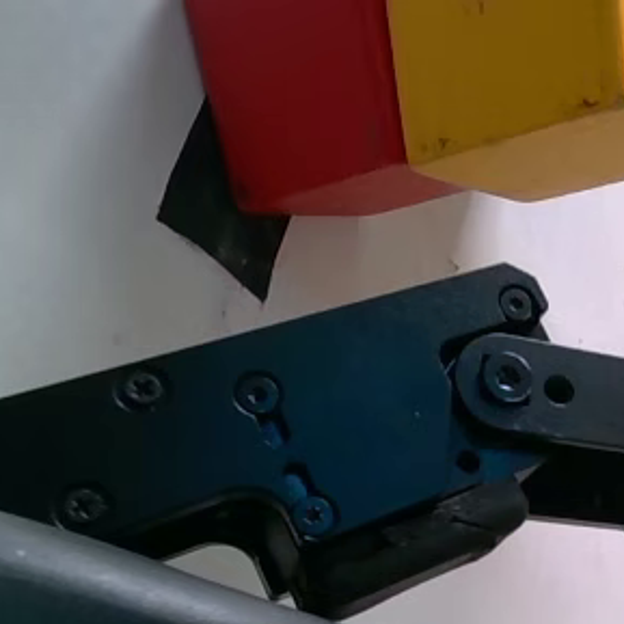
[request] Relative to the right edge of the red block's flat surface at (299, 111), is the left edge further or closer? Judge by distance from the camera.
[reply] Further
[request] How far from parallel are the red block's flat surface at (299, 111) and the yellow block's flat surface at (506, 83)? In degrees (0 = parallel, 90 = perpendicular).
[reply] 3 degrees
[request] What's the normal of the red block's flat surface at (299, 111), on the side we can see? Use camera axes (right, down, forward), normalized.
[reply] (-0.71, 0.13, -0.69)
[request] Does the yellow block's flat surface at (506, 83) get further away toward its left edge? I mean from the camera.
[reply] Yes
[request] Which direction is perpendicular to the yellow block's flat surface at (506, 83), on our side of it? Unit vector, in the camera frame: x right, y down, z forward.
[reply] (-0.73, 0.08, -0.68)
